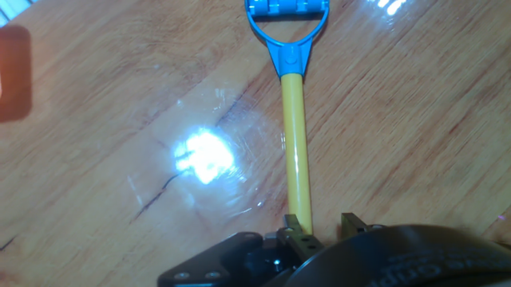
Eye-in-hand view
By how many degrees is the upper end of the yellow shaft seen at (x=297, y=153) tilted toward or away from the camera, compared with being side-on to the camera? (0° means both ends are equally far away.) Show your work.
Ends: upper (x=291, y=73); lower (x=302, y=234)
Axis, lower to upper (right, down, forward): [-0.06, -0.99, 0.11]
Result: 4 degrees away.
